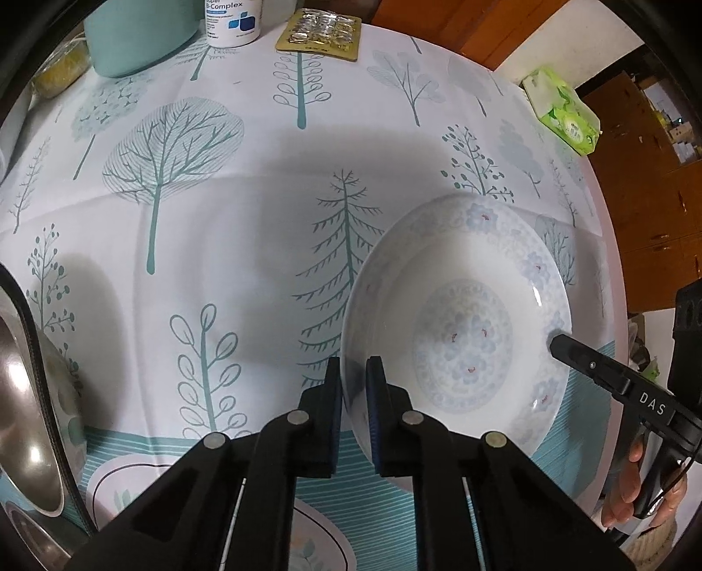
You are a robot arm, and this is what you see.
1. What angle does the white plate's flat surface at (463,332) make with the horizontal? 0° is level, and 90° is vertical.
5°.
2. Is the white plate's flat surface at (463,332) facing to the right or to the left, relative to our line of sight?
Right.
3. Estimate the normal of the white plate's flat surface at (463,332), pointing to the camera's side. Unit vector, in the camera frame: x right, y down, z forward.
(0.26, -0.08, -0.96)
